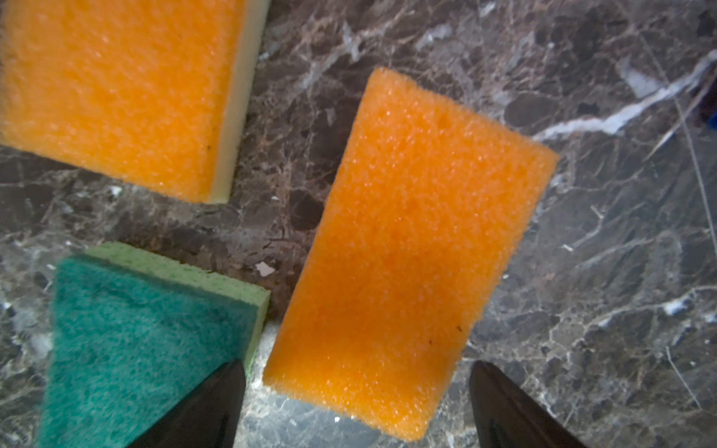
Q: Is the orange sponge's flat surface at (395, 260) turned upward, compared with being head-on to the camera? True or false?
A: false
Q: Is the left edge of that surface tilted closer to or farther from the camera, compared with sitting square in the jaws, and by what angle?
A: farther by 1 deg
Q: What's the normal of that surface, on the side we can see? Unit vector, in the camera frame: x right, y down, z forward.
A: [0.01, 0.12, -0.99]
